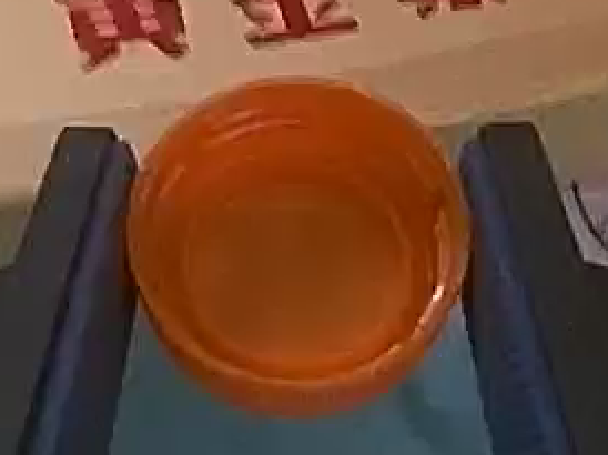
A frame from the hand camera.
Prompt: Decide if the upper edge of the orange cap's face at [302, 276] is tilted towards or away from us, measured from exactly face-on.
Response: away from us

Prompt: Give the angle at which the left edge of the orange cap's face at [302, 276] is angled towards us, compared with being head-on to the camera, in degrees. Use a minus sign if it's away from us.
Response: 3

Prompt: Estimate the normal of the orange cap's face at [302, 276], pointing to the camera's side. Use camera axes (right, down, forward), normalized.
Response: x=0.06, y=-0.25, z=-0.97

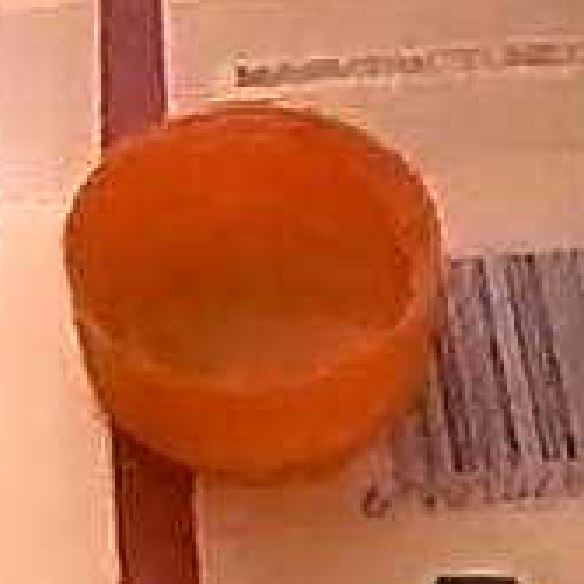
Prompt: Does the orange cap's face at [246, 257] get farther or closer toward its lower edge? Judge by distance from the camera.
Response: closer

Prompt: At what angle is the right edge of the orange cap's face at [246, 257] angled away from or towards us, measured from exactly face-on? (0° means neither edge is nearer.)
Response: away from us by 1 degree

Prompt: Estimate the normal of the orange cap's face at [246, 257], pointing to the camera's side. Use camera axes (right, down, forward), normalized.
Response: x=0.03, y=-0.47, z=-0.88

